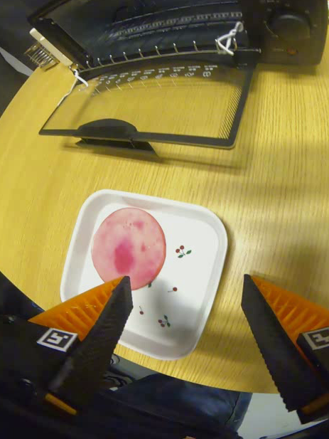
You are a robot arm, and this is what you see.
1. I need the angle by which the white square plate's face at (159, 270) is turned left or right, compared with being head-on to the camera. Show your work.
Normal (right, down, forward): (-0.39, -0.11, -0.91)
Result: left by 24°
